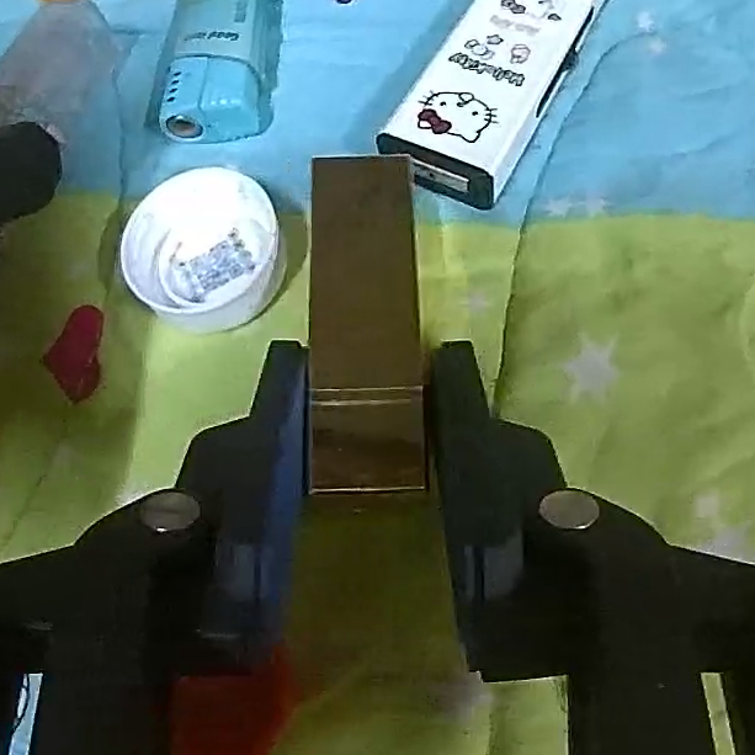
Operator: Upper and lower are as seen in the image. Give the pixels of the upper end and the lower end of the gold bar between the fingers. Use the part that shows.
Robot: <363, 155> and <367, 493>
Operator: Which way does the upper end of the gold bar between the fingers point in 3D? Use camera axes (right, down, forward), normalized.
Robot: (-0.02, -0.94, 0.33)
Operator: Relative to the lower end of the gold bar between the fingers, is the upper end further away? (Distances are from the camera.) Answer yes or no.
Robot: Yes
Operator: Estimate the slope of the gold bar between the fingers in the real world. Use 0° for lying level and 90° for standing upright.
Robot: 0°
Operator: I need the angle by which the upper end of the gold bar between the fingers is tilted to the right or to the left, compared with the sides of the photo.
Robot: 1° to the left
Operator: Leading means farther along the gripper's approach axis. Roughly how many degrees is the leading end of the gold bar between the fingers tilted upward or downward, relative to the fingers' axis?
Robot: 40° upward
